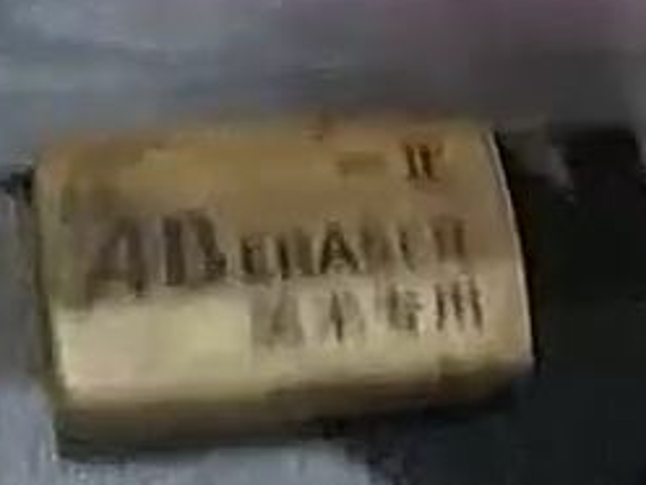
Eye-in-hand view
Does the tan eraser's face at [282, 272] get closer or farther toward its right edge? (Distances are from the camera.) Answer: farther
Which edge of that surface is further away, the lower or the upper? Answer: upper
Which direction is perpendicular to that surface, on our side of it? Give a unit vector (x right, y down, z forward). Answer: (0.16, -0.38, -0.91)
